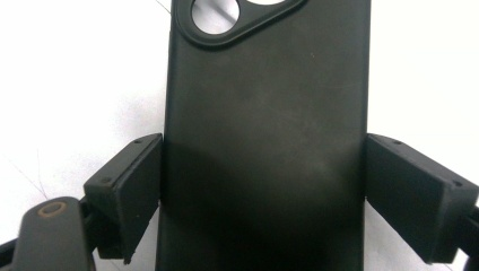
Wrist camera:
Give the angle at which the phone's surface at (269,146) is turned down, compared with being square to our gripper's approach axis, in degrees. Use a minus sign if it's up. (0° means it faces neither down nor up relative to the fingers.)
-18
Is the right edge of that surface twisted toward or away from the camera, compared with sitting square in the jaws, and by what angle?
toward by 2°
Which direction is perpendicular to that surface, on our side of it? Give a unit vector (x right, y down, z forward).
[-0.02, -0.01, -1.00]
